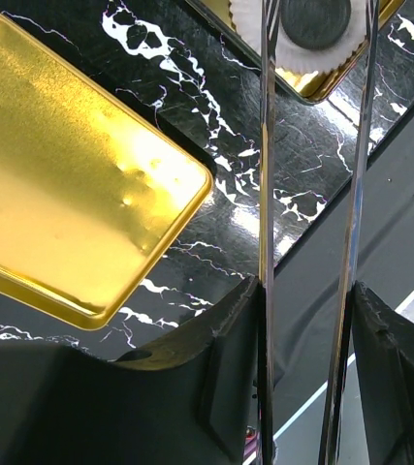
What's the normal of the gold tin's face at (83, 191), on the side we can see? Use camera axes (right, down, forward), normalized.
(-0.07, 0.40, -0.92)
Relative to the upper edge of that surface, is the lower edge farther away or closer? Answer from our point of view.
Farther away
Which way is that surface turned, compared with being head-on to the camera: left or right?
Left
